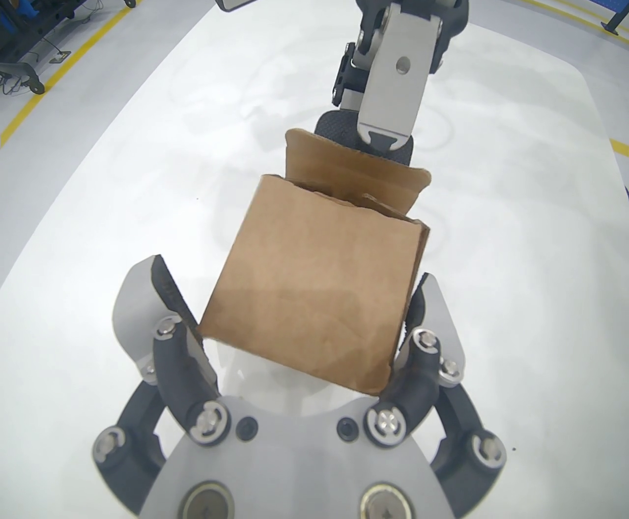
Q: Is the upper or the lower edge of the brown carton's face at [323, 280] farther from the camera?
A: The upper edge
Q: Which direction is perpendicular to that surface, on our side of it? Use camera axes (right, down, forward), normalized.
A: (0.12, -0.38, -0.92)
